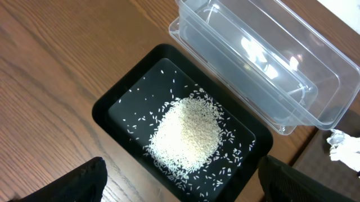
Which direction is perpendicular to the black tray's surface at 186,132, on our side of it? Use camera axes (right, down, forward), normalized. x=0.11, y=-0.22, z=-0.97
